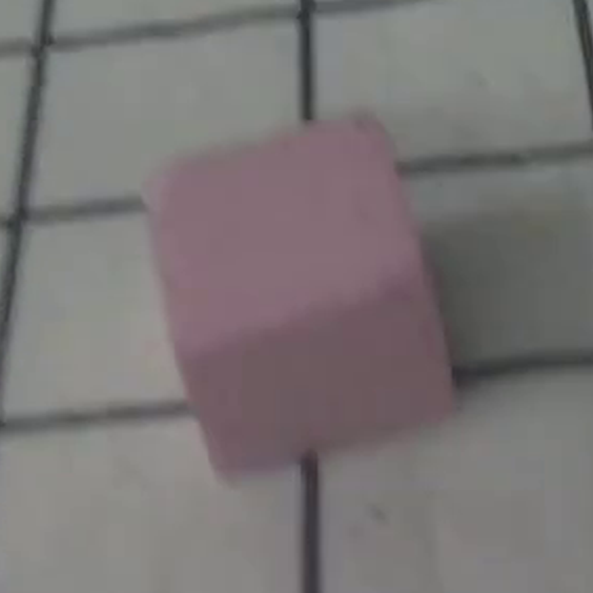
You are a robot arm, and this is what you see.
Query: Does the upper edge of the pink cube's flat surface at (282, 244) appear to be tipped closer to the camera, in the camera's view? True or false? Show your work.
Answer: Normal (right, down, forward): (-0.22, -0.56, -0.80)
Result: False
